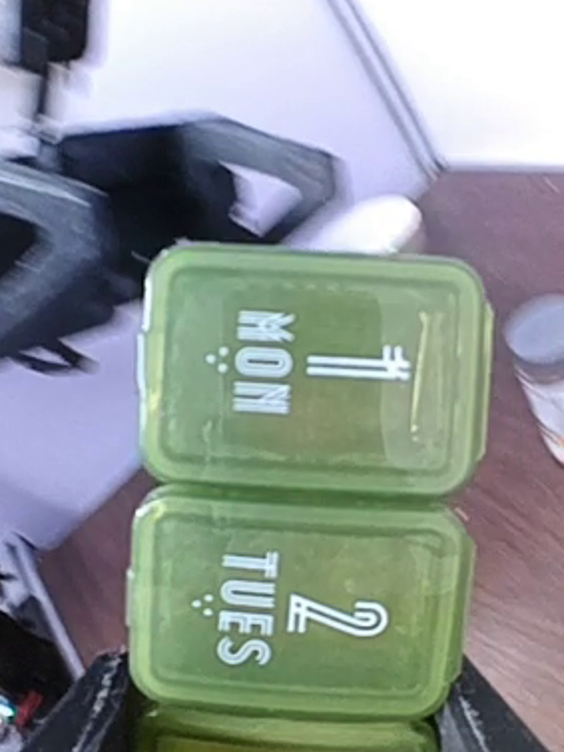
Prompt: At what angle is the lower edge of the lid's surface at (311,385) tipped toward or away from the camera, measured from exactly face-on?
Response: 4 deg away

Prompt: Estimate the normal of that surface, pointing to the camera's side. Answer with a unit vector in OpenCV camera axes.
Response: (-0.03, 0.06, -1.00)

